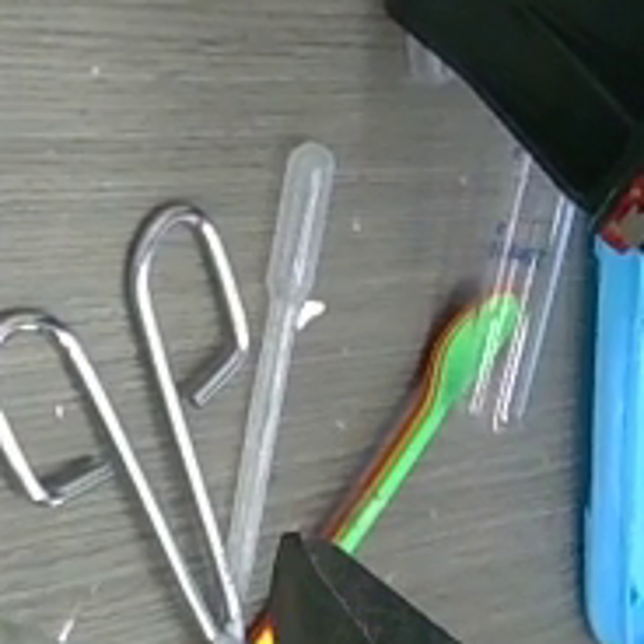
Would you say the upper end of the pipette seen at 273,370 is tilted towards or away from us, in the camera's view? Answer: towards
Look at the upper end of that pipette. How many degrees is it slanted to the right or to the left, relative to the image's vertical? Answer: right by 10°
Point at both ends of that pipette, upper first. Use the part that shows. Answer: 314,143 and 233,594
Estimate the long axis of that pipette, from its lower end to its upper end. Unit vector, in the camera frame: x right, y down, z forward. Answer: [0.18, -0.98, -0.11]
